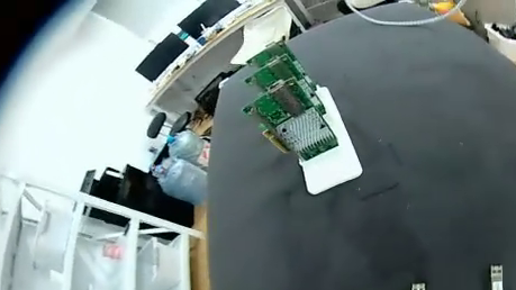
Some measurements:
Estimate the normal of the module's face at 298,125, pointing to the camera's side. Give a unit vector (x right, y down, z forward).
[0.03, 0.61, -0.79]
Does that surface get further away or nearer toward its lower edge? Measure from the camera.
further away
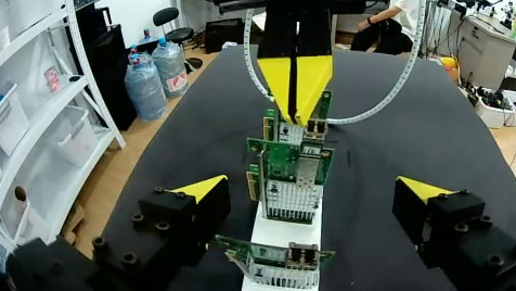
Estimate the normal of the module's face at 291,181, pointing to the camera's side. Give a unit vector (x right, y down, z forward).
[-0.25, 0.67, -0.70]
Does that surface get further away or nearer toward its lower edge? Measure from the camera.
further away
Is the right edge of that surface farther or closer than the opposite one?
closer
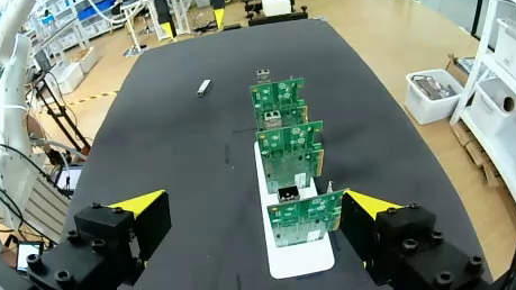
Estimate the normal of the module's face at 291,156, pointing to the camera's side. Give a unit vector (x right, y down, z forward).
[0.07, 0.73, -0.67]
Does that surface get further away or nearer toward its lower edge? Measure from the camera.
further away
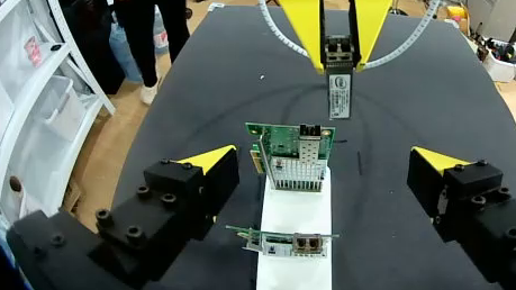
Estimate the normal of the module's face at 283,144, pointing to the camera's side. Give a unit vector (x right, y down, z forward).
[-0.23, 0.82, -0.52]
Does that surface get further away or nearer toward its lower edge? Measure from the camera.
further away
